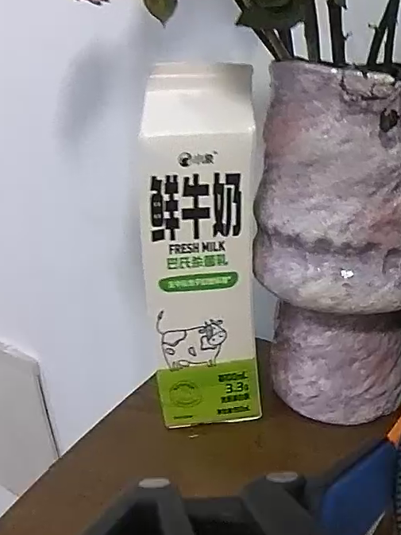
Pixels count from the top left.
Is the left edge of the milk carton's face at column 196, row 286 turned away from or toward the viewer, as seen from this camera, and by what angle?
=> 1 deg toward.
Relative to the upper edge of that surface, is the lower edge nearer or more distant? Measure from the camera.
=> More distant.
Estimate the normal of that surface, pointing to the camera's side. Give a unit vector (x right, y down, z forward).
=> x=0.02, y=0.35, z=-0.94
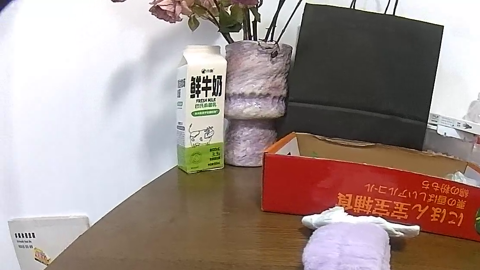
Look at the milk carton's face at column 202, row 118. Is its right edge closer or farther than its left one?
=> Farther.
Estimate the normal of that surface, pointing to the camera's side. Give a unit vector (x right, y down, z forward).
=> x=0.40, y=0.10, z=-0.91
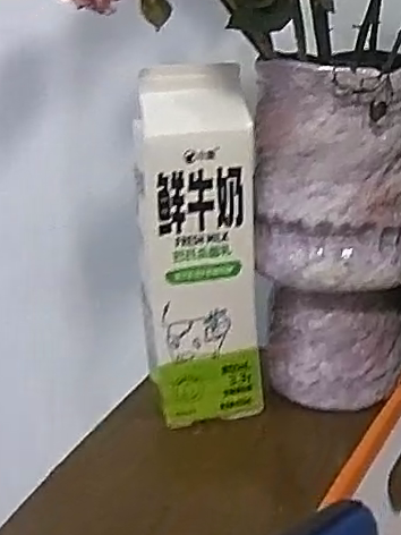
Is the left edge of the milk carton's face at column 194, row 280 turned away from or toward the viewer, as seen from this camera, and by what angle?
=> 11 deg toward.
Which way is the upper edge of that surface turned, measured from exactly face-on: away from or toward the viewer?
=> Toward.
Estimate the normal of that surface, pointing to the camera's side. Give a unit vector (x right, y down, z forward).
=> x=0.19, y=0.29, z=-0.94
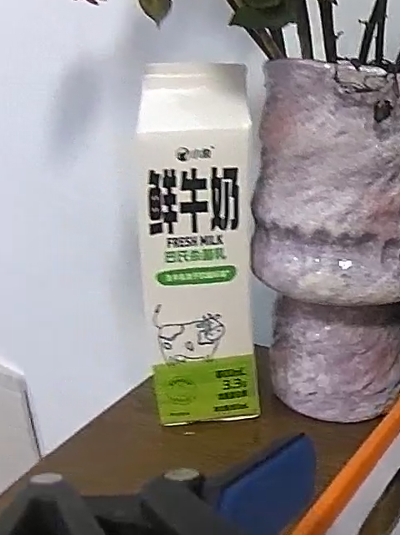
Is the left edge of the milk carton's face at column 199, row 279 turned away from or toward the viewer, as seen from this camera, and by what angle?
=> 3 deg toward.
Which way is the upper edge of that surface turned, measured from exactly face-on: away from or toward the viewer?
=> Toward.
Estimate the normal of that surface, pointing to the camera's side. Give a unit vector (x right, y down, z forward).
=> x=0.04, y=0.30, z=-0.95
